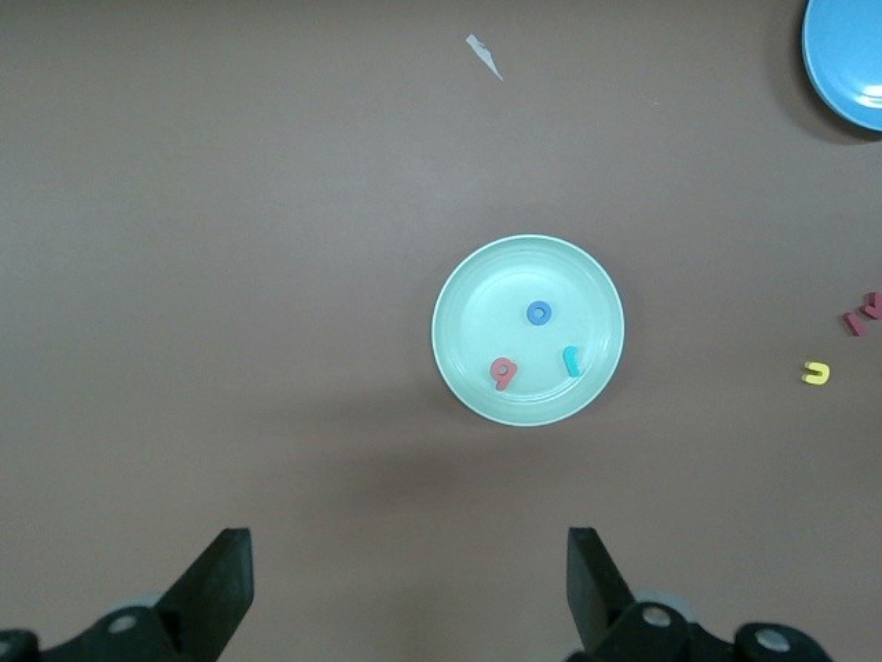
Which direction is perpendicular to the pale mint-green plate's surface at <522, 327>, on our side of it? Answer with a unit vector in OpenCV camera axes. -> x=0.00, y=0.09, z=-1.00
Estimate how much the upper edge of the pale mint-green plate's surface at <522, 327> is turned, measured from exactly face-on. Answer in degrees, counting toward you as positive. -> 5
